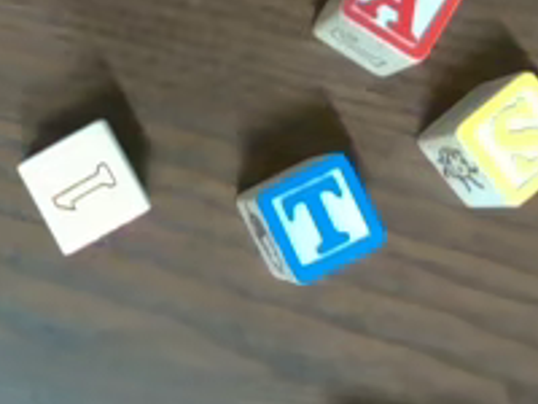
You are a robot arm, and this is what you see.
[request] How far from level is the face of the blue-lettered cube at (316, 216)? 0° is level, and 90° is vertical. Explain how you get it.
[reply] Normal (right, down, forward): [0.22, -0.01, -0.98]
Up: [0.23, -0.01, -0.97]
Result: 1 degree
